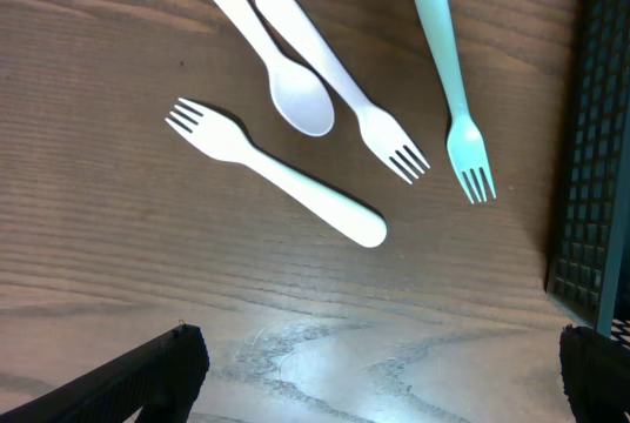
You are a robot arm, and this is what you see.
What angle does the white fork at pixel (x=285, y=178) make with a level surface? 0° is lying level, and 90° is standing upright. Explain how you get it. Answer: Ends: right (x=384, y=239); left (x=172, y=109)
Axis, left to right (right, down, forward): [0.85, 0.53, -0.05]
Up: [-0.07, 0.01, -1.00]
Result: 0 deg.
